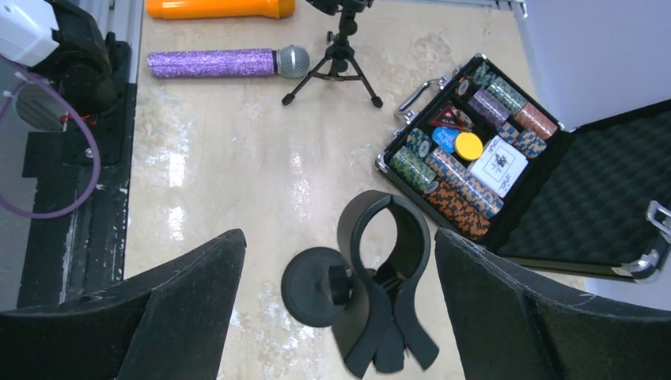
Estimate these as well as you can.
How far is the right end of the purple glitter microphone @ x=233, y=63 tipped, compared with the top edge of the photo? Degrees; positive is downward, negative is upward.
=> -1
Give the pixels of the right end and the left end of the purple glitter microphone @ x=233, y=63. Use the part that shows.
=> x=309, y=62 and x=148, y=65
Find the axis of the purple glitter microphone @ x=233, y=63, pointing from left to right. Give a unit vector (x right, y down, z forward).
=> x=0.99, y=-0.06, z=0.13
